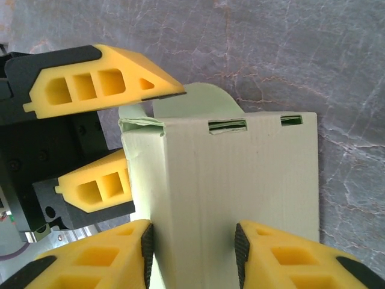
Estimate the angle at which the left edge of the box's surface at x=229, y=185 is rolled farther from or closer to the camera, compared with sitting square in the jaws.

closer by 36 degrees

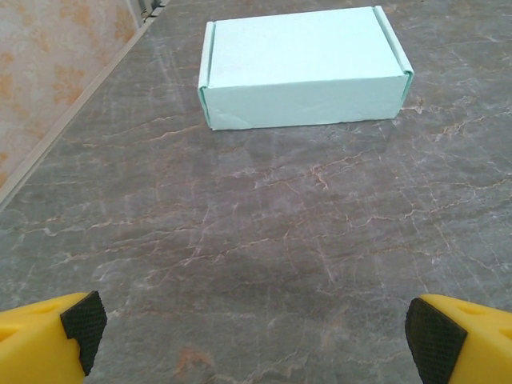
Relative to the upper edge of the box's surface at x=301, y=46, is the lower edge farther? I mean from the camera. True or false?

false

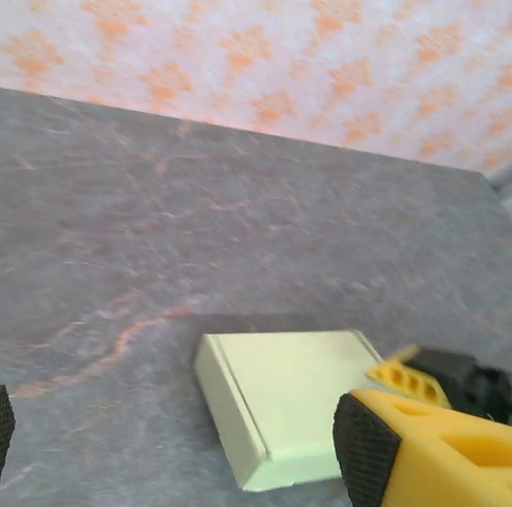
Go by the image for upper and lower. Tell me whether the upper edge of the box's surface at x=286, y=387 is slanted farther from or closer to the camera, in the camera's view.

farther

